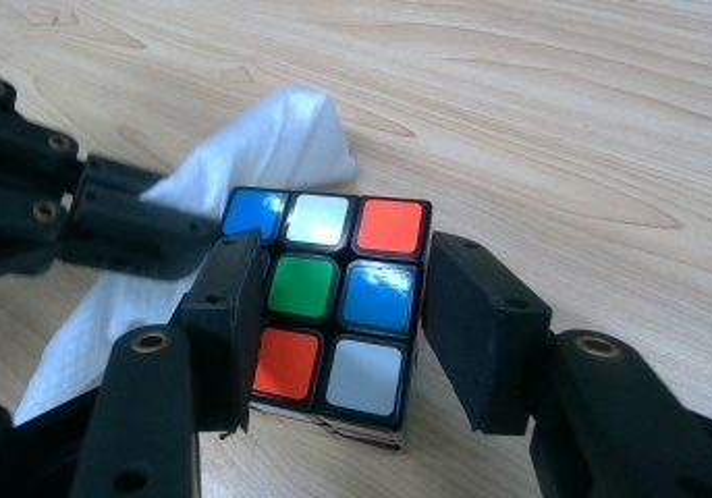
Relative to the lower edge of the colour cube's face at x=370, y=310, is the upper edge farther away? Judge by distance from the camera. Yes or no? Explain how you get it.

Normal (right, down, forward): (-0.13, -0.37, -0.92)
Result: Yes.

